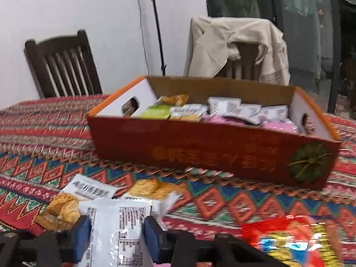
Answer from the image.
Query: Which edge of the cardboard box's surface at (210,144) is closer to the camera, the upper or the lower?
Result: the upper edge
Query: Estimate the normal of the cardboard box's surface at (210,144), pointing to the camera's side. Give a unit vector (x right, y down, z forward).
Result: [-0.22, 0.51, -0.83]
